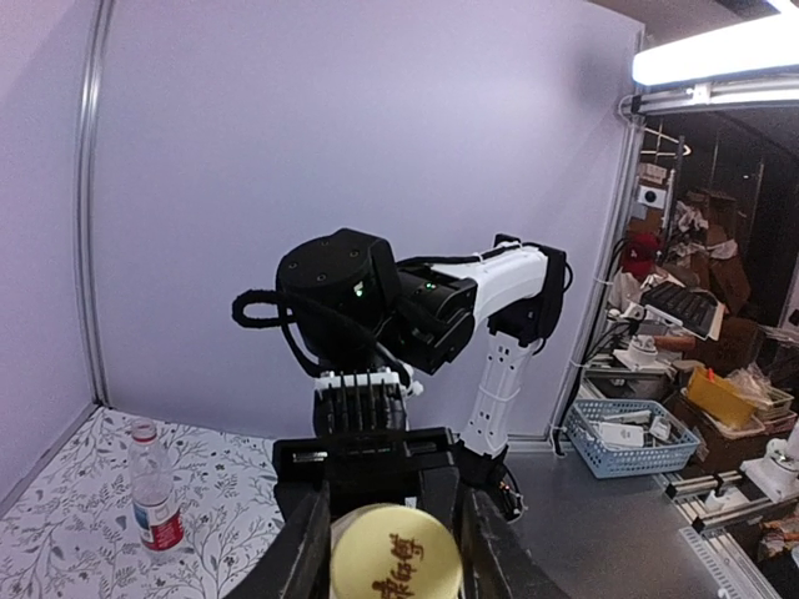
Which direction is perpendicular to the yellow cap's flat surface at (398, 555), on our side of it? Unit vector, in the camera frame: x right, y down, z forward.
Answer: (0.09, -0.65, -0.76)
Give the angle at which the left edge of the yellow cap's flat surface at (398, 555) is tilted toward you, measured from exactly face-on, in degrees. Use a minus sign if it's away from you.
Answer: 5
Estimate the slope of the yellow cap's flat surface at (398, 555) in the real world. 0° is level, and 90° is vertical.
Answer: 32°
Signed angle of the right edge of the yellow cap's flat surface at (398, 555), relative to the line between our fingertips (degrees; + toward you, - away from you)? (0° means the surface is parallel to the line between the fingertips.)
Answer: -5
